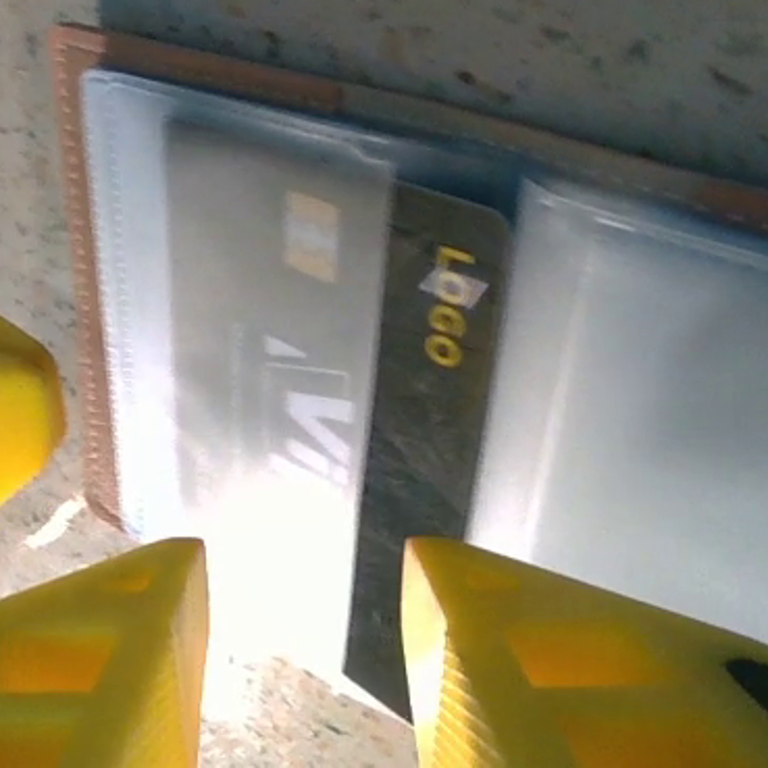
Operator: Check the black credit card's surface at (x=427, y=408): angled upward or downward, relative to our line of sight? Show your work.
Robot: Normal (right, down, forward): [-0.55, 0.42, -0.72]
Result: down
